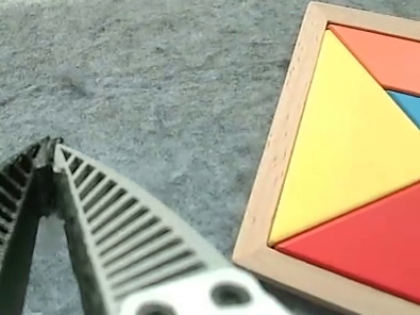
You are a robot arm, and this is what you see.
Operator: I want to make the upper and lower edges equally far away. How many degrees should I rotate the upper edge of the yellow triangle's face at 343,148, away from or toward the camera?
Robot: Turn it toward the camera by 26 degrees.
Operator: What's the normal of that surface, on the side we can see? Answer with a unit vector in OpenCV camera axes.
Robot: [0.03, -0.40, -0.92]
